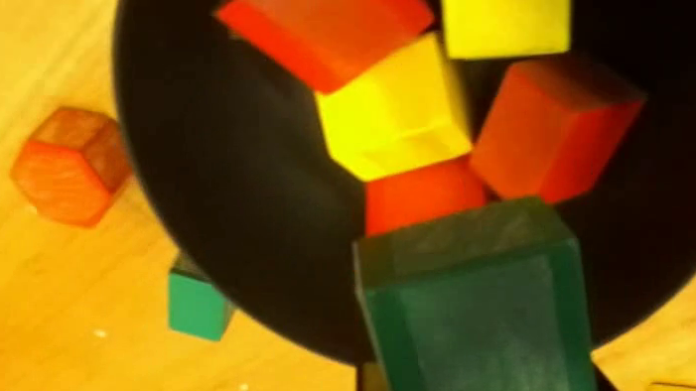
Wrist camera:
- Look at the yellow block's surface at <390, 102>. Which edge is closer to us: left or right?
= right
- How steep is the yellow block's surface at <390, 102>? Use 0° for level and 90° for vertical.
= 23°
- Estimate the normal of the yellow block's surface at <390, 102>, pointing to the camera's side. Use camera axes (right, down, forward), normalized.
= (-0.30, 0.14, -0.94)
